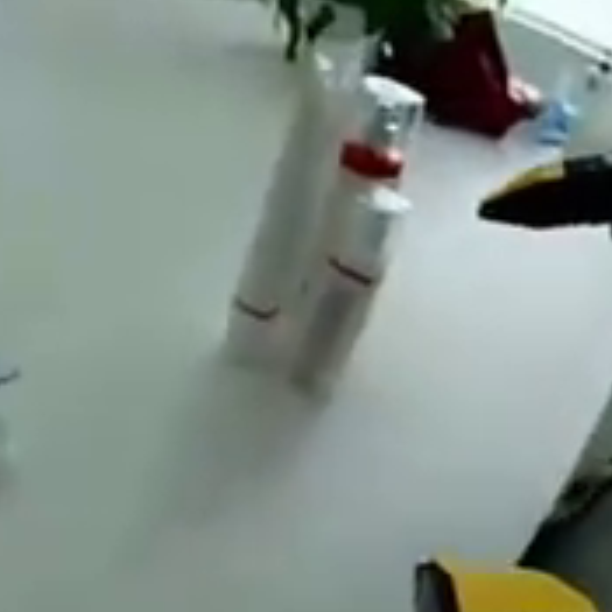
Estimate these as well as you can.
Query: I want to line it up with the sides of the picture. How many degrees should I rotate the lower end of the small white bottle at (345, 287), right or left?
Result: Turn it right by 21 degrees.
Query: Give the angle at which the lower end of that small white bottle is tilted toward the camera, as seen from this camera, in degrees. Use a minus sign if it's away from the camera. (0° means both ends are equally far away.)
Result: -23
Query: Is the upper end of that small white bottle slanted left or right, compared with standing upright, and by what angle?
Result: Left by 1 degree.
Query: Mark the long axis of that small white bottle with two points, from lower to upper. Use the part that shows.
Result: (303, 389) and (382, 184)
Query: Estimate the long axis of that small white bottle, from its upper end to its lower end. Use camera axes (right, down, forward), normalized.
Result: [-0.32, 0.85, 0.43]
